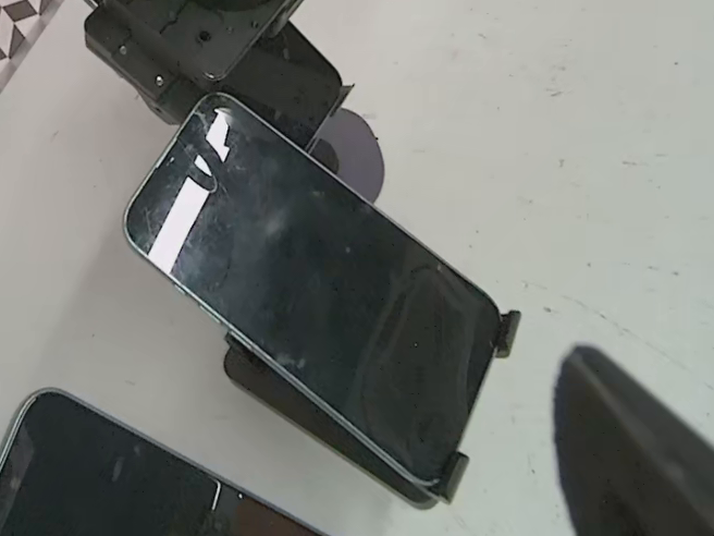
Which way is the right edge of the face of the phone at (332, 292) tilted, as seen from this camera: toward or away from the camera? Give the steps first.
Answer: Normal (right, down, forward): (0.34, -0.10, -0.94)
Result: away from the camera
